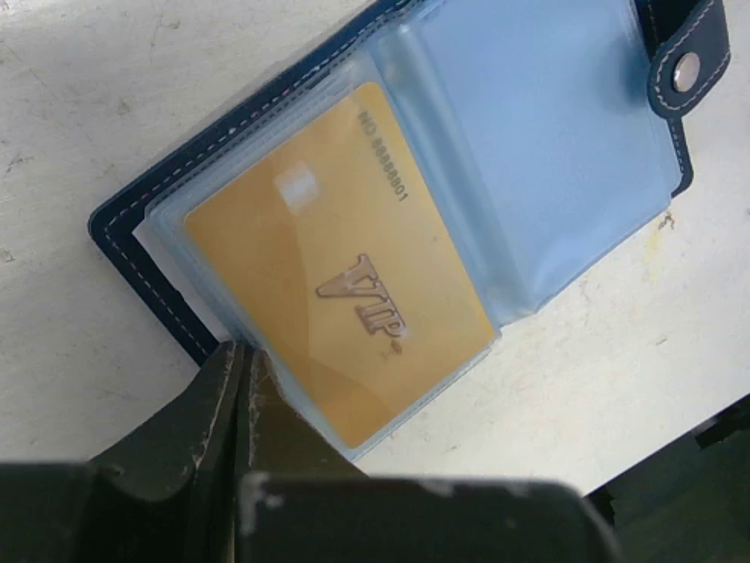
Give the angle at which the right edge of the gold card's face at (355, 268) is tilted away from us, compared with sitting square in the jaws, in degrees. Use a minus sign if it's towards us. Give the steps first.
Normal (right, down, forward): x=0.50, y=0.31, z=-0.81
Line between the fingertips: x=0.99, y=0.01, z=0.17
Result: 21
